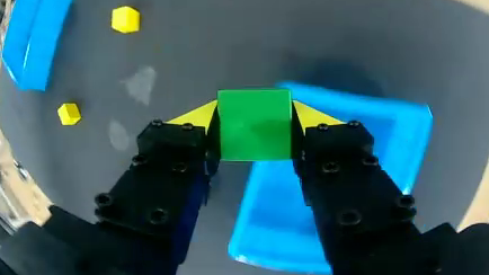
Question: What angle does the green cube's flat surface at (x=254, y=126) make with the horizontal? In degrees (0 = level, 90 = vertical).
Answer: 5°

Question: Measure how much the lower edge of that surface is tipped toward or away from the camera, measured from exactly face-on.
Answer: away by 10°

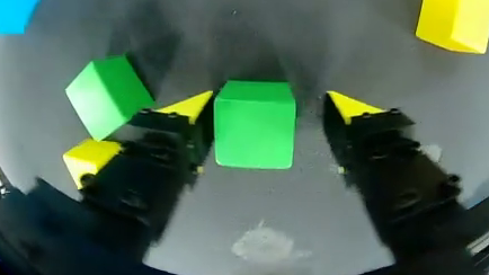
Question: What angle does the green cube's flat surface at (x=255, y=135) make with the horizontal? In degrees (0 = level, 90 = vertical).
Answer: 2°

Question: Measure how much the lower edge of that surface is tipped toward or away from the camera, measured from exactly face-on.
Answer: away by 26°

